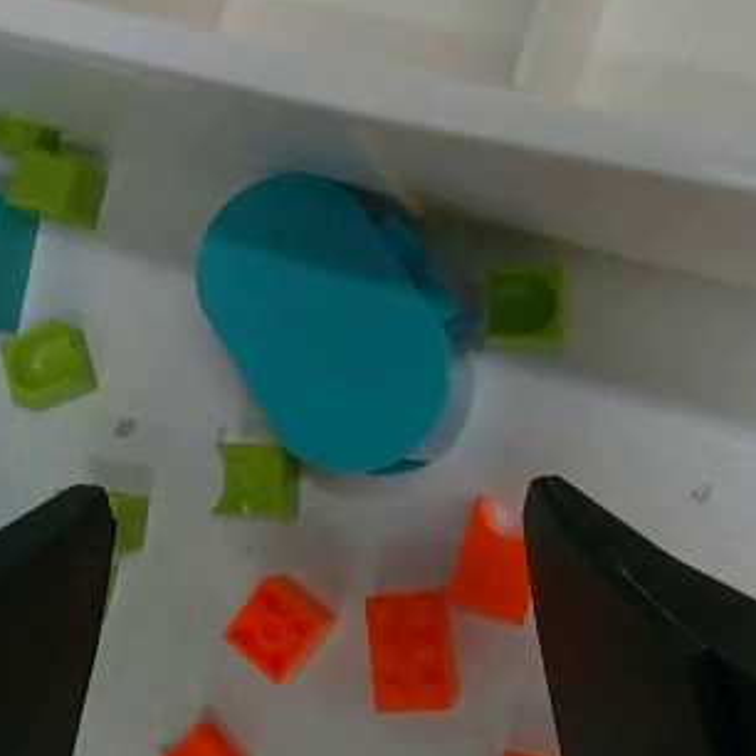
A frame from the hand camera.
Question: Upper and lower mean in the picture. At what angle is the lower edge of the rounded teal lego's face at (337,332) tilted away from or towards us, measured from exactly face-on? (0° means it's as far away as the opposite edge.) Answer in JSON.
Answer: {"direction": "towards", "degrees": 9}

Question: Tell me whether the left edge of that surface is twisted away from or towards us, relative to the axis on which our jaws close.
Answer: away

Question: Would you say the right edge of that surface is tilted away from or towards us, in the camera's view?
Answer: towards

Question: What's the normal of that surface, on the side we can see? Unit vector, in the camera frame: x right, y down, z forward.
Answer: x=-0.24, y=-0.11, z=-0.96

